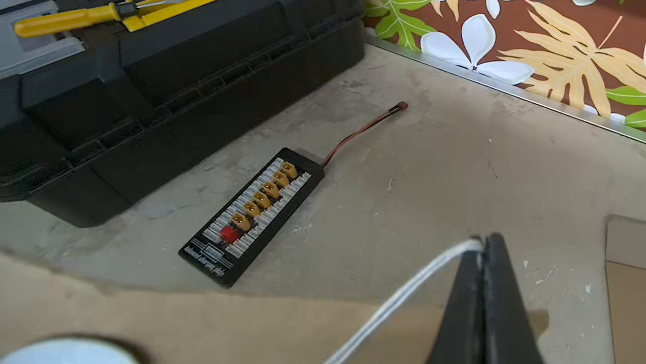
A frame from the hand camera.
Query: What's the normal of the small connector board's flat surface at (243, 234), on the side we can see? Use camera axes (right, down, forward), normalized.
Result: [-0.20, -0.50, -0.84]
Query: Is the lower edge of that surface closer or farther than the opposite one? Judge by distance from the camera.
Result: closer
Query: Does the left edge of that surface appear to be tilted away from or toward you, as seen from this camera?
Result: away from me
